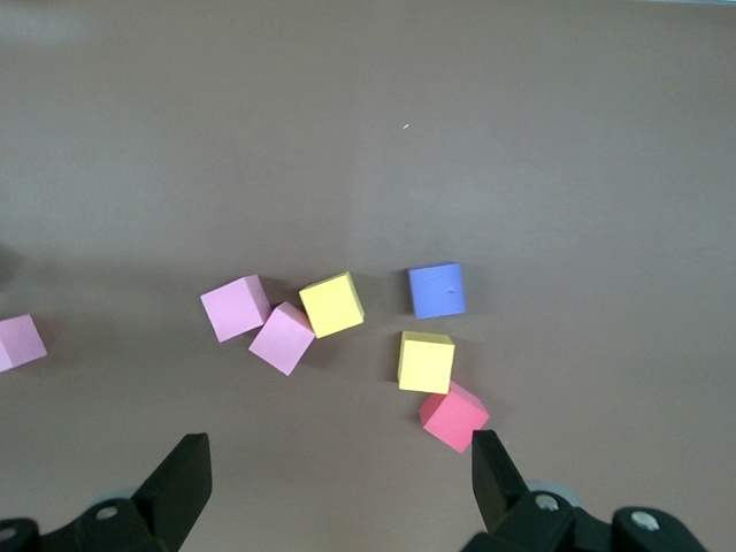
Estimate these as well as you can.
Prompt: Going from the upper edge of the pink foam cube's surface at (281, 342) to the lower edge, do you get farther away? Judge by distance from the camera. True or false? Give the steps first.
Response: Normal (right, down, forward): x=-0.05, y=0.08, z=-1.00
Result: true

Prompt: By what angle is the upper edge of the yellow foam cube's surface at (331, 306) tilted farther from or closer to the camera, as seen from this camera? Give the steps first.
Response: Normal (right, down, forward): x=-0.04, y=0.07, z=-1.00
Result: closer to the camera by 8 degrees

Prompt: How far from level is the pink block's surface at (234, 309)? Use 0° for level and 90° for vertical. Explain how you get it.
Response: Normal (right, down, forward): x=-0.02, y=0.07, z=-1.00
Up: x=-0.03, y=0.08, z=-1.00
Result: 1 degree

